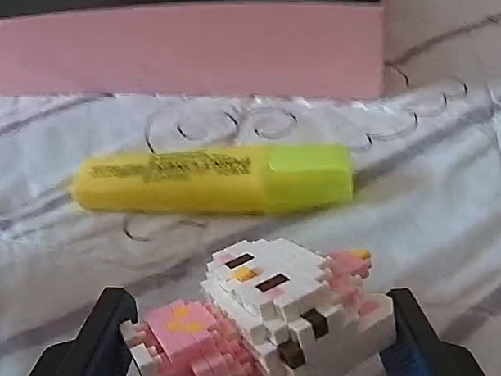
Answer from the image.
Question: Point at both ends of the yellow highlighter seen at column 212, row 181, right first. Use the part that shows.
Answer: column 352, row 176 and column 72, row 186

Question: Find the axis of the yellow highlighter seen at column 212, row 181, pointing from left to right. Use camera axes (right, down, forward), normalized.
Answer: x=0.98, y=-0.03, z=-0.17

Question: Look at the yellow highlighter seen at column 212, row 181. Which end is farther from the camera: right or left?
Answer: Left

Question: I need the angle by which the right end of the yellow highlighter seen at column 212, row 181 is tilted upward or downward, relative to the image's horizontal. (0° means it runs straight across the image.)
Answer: Up by 2°

